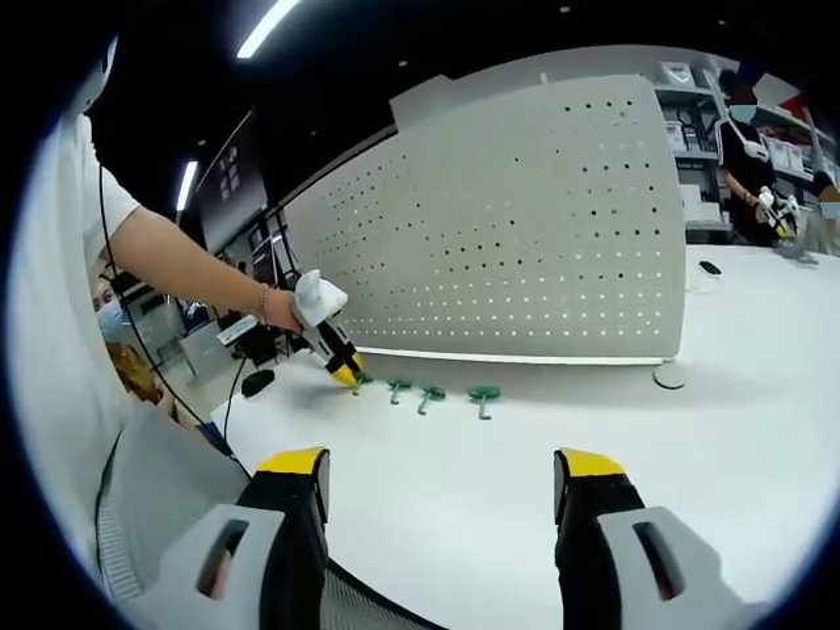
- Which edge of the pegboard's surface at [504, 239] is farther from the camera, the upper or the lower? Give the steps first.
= Normal (right, down, forward): x=-0.54, y=0.41, z=-0.73
Result: lower
